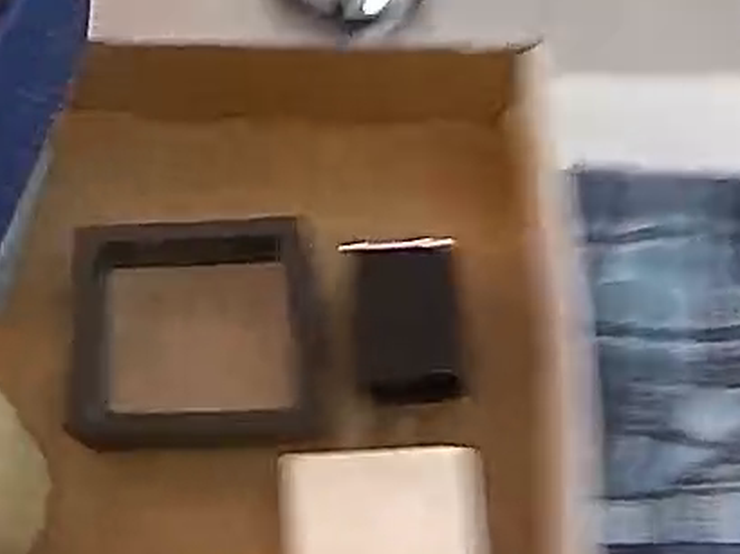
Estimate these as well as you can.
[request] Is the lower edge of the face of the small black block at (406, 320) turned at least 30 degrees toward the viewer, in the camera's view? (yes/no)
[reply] No.
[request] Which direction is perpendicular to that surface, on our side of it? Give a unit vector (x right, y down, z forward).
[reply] (-0.02, -0.41, -0.91)
